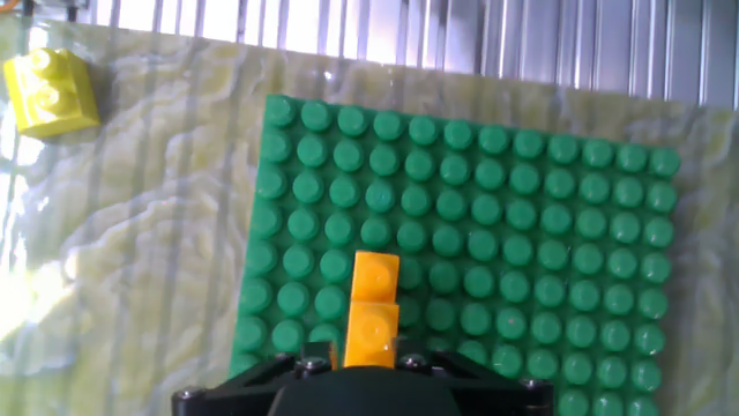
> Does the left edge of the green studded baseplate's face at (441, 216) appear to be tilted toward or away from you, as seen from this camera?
toward
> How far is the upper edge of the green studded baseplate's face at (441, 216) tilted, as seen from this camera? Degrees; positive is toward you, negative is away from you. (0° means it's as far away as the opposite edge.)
-4
